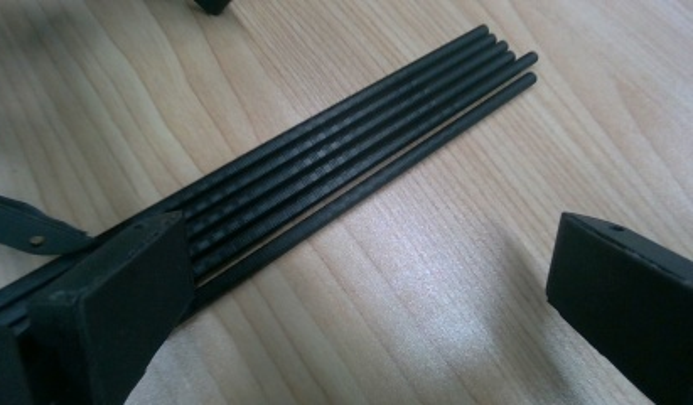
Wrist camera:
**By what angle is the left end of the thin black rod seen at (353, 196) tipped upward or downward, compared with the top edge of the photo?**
Down by 34°.

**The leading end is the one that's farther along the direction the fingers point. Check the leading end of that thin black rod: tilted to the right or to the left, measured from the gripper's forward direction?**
Right.

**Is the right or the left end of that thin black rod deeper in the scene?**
Right.

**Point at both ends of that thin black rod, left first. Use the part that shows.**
(182, 310) and (535, 76)

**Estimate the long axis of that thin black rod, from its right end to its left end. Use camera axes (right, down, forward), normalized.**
[-0.81, 0.54, -0.21]

